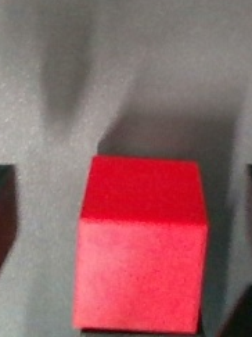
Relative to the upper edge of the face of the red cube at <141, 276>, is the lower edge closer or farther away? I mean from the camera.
farther away
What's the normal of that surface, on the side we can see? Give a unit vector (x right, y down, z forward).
x=-0.05, y=0.44, z=-0.90
